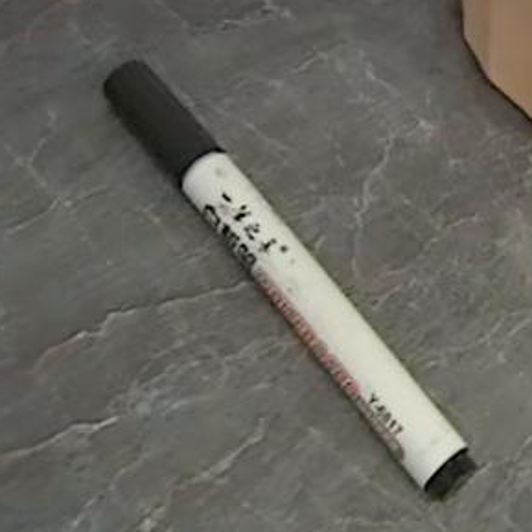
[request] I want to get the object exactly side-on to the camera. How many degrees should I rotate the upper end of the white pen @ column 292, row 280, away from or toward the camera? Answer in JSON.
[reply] {"turn": "toward", "degrees": 21}
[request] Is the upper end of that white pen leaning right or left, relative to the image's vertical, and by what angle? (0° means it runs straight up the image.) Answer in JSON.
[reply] {"direction": "left", "degrees": 39}
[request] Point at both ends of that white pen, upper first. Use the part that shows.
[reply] column 118, row 67 and column 459, row 484
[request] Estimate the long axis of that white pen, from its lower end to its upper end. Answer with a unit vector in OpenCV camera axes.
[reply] (-0.60, -0.72, 0.36)
